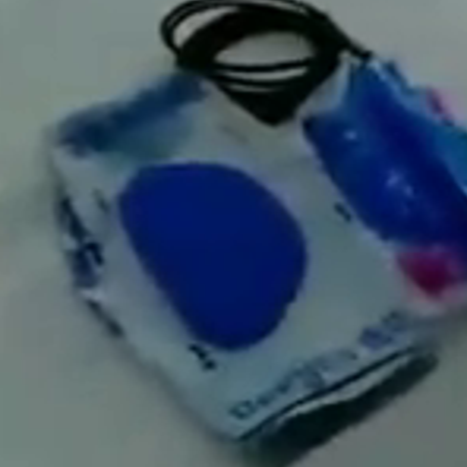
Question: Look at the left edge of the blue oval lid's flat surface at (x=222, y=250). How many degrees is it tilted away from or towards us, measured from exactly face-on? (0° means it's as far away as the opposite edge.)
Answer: 7 deg away

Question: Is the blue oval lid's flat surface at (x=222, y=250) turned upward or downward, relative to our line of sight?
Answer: Up

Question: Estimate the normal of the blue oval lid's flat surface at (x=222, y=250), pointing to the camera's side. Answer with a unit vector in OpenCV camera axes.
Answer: x=-0.09, y=-0.54, z=-0.84

